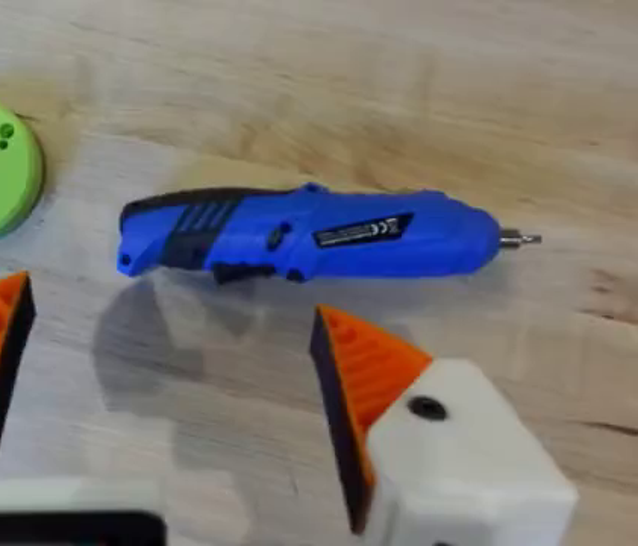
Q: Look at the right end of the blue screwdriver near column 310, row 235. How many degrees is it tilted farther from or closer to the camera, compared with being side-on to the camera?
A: Farther by 6 degrees
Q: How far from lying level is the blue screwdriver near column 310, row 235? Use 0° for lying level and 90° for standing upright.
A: 3 degrees
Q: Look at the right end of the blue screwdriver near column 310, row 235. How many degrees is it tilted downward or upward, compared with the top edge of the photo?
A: Down by 1 degree
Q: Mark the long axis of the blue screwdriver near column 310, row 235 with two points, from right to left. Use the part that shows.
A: column 541, row 239 and column 119, row 232
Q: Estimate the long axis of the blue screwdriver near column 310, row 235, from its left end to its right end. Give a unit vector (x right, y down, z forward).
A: (0.99, 0.03, 0.11)
